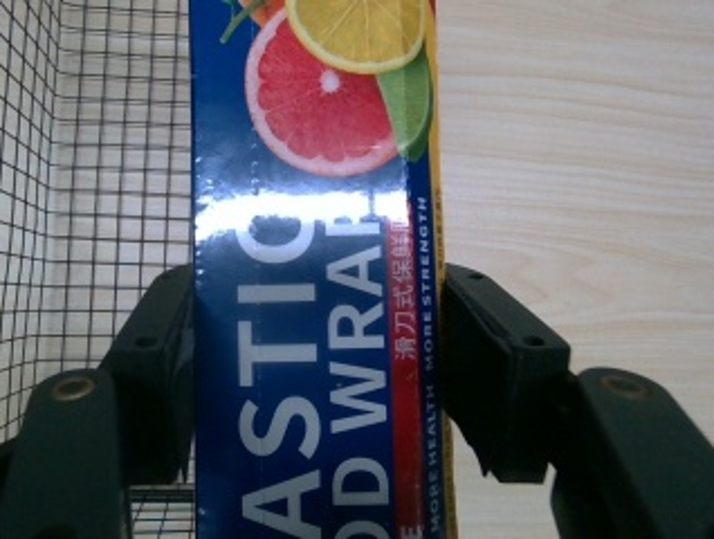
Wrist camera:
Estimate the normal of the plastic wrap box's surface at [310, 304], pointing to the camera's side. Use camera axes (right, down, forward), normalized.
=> x=0.14, y=-0.10, z=-0.98
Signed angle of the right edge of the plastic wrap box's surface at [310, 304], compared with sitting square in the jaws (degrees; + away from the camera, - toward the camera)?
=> -2
